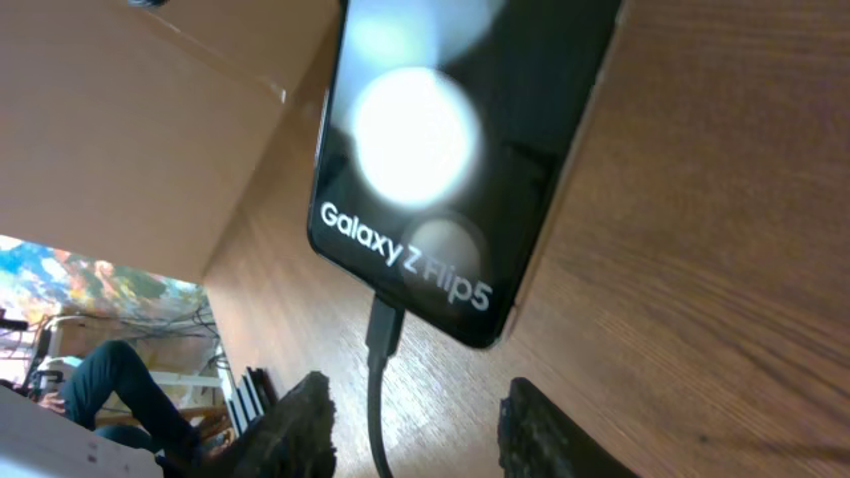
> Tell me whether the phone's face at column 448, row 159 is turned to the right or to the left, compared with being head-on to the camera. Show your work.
Normal (right, down, forward): (-0.51, 0.16, -0.85)
Result: left
